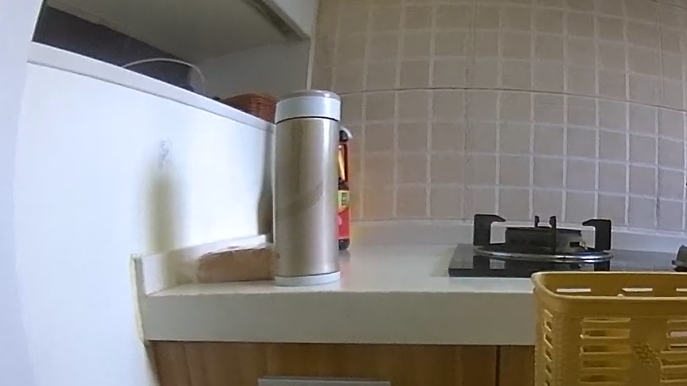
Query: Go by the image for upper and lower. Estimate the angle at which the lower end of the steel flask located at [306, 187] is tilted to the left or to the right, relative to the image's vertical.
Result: 2 degrees left
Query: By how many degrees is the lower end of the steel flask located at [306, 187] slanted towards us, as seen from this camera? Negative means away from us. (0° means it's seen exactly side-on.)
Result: 3
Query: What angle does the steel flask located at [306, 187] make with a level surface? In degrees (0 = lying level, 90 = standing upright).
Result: 86 degrees
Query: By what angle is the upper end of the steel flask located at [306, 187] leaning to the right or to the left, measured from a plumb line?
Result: 4 degrees right
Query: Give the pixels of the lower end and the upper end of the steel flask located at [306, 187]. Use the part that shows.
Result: [307, 285] and [312, 90]
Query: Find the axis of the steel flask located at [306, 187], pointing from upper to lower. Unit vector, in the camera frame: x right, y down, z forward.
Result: x=-0.01, y=1.00, z=-0.04
